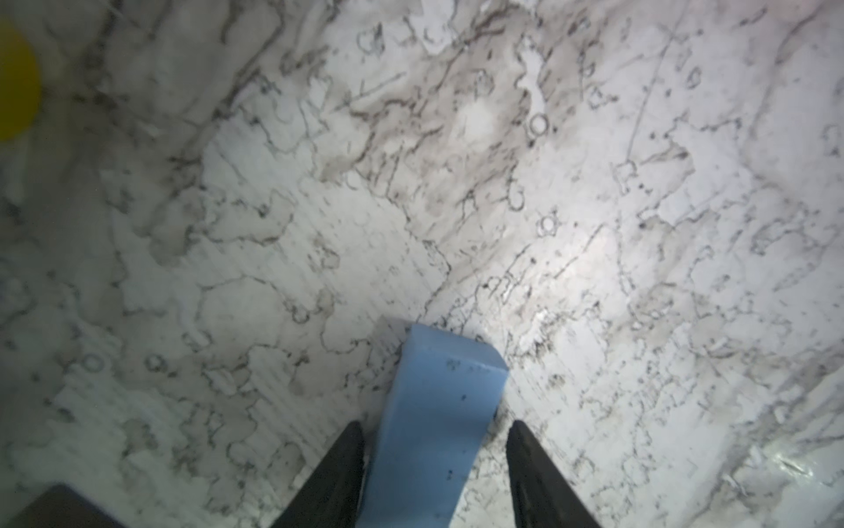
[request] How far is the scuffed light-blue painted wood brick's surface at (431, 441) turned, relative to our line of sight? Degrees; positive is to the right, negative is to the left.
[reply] 8
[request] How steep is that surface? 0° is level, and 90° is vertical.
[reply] 1°
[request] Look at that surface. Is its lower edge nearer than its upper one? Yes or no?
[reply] no
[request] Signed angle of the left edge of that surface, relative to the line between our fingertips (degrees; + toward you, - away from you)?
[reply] 6
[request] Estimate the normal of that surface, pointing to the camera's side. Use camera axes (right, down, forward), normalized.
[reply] [0.07, 0.21, -0.97]
